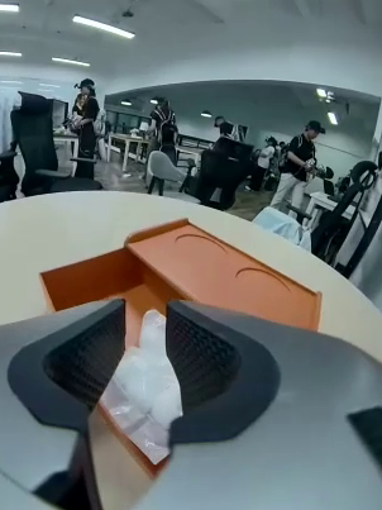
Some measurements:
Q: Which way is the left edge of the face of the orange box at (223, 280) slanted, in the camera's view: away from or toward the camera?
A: Toward.
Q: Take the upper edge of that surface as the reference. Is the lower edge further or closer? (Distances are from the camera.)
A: Closer.
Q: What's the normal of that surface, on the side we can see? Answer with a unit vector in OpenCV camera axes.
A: [0.27, -0.76, -0.59]
